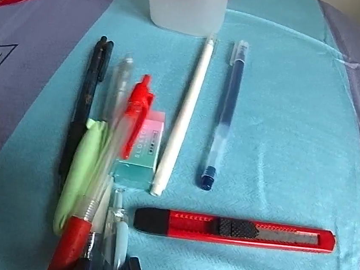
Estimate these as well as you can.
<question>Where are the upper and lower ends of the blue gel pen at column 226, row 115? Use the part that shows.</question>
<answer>column 242, row 40 and column 205, row 190</answer>
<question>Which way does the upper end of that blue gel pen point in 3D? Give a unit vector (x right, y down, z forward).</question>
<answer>[0.30, -0.77, 0.56]</answer>
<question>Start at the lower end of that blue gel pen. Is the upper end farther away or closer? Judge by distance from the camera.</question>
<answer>Farther away</answer>
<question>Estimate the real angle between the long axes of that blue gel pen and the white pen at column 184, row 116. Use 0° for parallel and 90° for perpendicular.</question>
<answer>1 degree</answer>
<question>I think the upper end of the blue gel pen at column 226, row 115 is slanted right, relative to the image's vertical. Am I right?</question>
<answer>Yes</answer>
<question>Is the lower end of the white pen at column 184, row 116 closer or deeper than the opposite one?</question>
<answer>Closer</answer>
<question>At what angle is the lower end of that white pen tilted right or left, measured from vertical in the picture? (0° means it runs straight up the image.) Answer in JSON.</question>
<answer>{"direction": "left", "degrees": 20}</answer>
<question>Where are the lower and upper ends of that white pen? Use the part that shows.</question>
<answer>column 154, row 195 and column 211, row 36</answer>
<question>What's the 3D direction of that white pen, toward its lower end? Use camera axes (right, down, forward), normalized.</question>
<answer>[-0.29, 0.76, -0.58]</answer>
